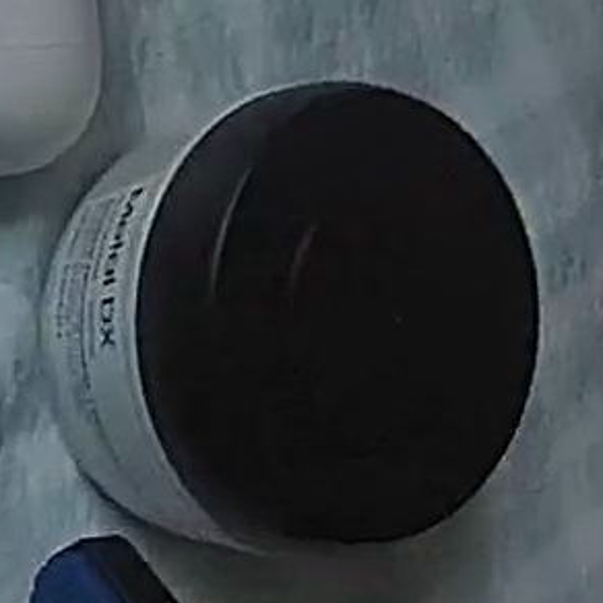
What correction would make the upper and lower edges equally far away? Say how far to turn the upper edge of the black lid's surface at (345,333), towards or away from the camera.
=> 0°
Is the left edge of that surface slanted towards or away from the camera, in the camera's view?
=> towards the camera
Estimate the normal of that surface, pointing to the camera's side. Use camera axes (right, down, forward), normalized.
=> x=0.46, y=-0.02, z=-0.89
